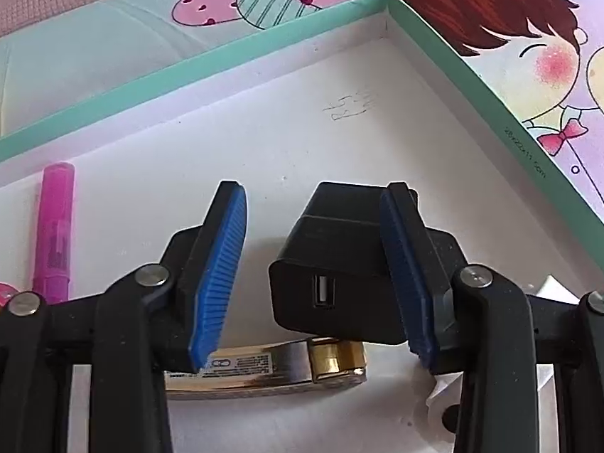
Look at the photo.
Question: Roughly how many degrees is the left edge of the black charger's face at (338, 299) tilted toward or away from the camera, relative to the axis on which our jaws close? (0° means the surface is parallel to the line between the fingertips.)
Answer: Away from the camera by 17 degrees.

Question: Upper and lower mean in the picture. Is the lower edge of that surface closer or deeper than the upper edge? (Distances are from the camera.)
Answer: Deeper.

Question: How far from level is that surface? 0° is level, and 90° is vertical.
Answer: 58 degrees.

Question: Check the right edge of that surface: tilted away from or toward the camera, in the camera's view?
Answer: Toward the camera.

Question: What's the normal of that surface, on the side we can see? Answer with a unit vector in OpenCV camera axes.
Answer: (-0.31, 0.53, -0.79)

